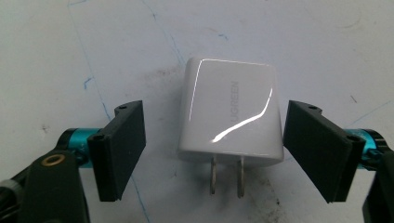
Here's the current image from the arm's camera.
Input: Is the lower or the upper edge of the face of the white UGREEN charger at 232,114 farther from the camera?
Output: the upper edge
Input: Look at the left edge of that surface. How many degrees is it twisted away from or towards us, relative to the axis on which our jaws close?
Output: towards us by 4°
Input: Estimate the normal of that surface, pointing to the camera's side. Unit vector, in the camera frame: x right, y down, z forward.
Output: [0.06, -0.39, -0.92]
